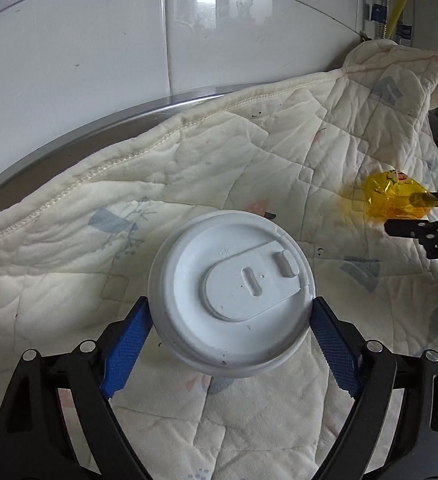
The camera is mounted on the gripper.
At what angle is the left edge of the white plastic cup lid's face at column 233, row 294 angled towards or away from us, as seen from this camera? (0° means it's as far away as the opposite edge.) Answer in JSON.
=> {"direction": "towards", "degrees": 13}
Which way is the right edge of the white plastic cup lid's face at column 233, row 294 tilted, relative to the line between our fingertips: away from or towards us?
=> away
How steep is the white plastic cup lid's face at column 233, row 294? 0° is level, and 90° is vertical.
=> 23 deg
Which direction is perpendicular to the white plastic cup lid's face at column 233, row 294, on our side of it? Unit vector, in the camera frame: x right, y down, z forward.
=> x=0.16, y=-0.33, z=-0.93
